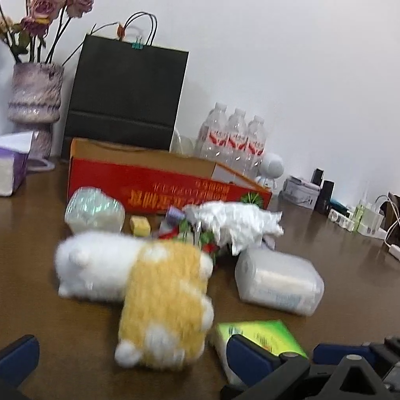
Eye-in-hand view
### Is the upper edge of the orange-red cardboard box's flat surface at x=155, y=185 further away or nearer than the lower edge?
Nearer.

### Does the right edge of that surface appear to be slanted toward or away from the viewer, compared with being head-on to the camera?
Away.

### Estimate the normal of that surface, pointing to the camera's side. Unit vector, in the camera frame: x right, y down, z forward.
(0.33, 0.37, -0.87)

